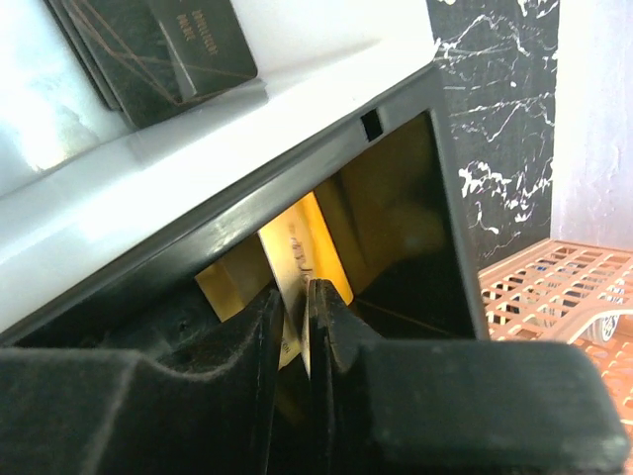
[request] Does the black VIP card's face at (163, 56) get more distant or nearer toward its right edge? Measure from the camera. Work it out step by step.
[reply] Normal (right, down, forward): (0.61, 0.16, -0.78)
Result: More distant
